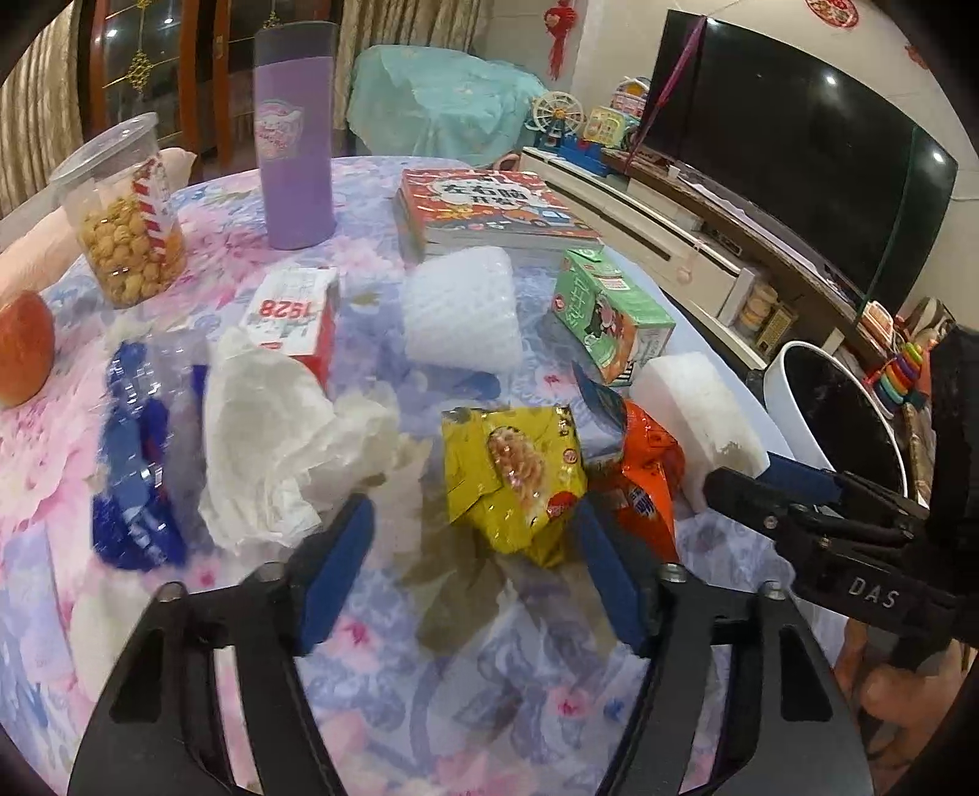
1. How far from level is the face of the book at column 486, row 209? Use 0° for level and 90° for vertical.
1°
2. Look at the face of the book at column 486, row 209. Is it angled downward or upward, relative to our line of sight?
upward
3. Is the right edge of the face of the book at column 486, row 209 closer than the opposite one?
no
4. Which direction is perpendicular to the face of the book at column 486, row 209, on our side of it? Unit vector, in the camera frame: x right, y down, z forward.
x=0.18, y=-0.64, z=-0.75
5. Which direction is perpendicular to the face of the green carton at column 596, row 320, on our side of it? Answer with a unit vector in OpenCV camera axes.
x=-0.93, y=0.15, z=-0.34
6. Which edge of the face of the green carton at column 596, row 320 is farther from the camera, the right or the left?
the left edge
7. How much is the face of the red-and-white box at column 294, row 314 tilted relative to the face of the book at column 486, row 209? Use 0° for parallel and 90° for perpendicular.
2°
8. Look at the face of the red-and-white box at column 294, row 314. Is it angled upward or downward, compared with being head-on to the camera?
upward
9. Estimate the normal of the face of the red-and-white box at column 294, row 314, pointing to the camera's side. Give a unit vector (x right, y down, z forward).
x=0.18, y=-0.67, z=-0.72
